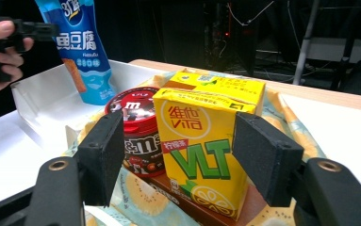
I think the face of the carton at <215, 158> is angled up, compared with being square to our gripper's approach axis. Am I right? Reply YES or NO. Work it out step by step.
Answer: Normal (right, down, forward): x=-0.48, y=0.50, z=-0.72
Fingers: x=-0.10, y=-0.31, z=0.95
Result: NO
